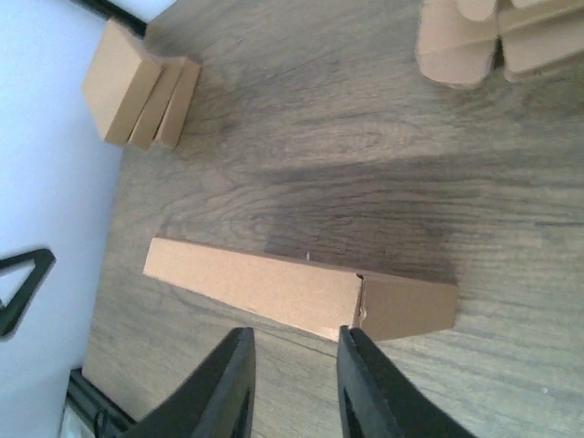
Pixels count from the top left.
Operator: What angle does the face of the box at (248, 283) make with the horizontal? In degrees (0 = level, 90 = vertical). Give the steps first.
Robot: Normal (right, down, forward): (-0.63, -0.25, -0.73)
Up: (-0.65, -0.17, -0.74)
Result: 5 degrees
